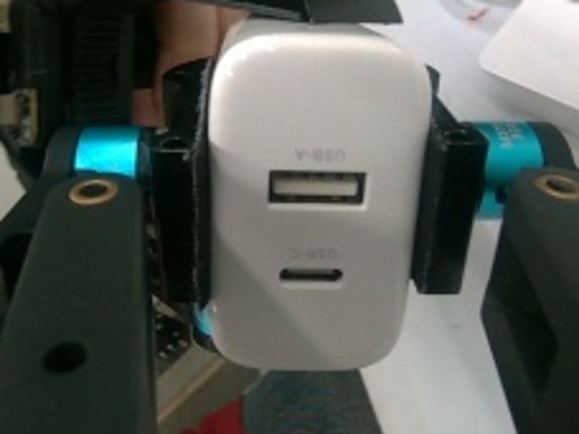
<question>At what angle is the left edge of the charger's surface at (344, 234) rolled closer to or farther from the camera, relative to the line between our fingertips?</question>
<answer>Closer by 1 deg.</answer>
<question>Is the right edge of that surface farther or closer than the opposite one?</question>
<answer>Farther.</answer>
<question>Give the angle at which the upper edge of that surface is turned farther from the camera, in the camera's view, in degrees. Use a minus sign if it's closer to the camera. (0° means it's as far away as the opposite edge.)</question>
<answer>-26</answer>
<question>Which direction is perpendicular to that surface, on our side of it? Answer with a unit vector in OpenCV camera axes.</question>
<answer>(0.08, 0.40, -0.91)</answer>
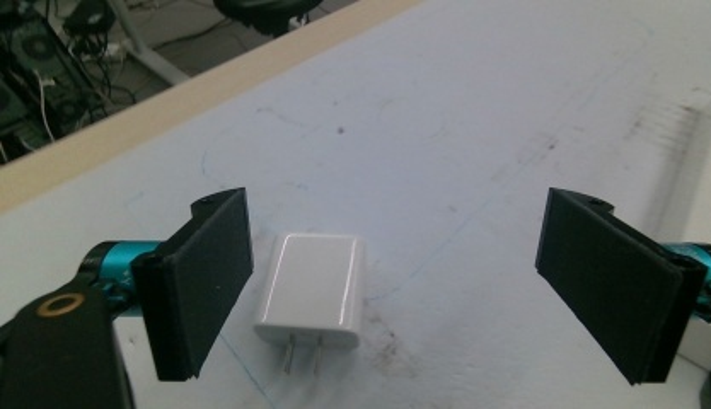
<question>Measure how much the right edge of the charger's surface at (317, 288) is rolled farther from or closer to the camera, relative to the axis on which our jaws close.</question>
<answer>Closer by 1 deg.</answer>
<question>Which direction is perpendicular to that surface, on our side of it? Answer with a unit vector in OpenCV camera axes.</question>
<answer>(-0.03, -0.64, -0.77)</answer>
